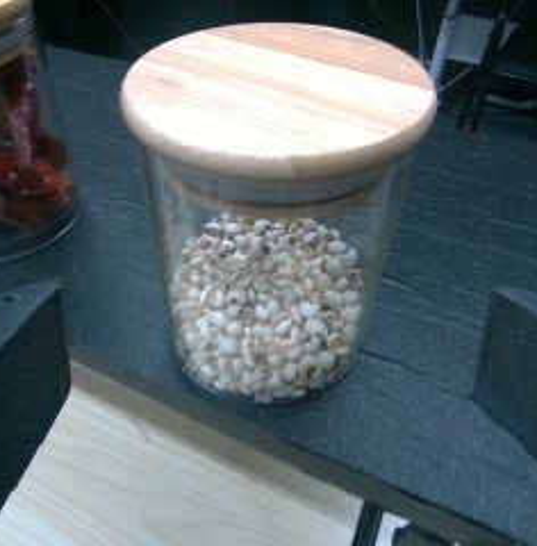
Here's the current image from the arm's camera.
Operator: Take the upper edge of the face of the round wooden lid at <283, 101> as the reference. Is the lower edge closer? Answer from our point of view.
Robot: yes
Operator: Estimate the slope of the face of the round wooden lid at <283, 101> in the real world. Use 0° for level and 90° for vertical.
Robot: 2°
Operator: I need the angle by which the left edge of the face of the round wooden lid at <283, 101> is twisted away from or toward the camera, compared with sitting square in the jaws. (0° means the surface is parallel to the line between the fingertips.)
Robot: away from the camera by 2°
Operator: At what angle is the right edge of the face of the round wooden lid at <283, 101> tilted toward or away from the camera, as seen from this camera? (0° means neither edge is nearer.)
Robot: away from the camera by 4°
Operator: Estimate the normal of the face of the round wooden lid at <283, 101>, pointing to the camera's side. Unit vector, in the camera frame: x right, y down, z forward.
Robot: [0.03, -0.68, -0.73]
